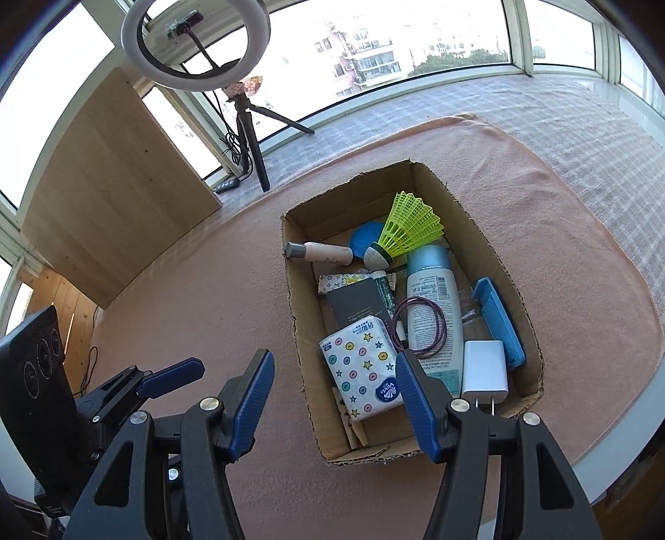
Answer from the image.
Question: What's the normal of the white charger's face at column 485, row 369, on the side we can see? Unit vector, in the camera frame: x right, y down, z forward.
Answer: (-0.30, -0.79, -0.53)

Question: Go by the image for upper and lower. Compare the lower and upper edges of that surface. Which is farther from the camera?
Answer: The upper edge.

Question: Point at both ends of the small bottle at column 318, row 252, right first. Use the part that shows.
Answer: column 353, row 256 and column 284, row 249

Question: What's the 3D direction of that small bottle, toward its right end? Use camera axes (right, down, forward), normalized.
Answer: (0.88, 0.07, 0.46)

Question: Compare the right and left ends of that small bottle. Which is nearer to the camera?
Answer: The left end.

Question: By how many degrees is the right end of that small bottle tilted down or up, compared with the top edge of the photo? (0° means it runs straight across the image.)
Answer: Down by 6°.

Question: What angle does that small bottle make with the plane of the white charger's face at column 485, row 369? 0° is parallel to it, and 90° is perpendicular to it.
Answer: 35°.

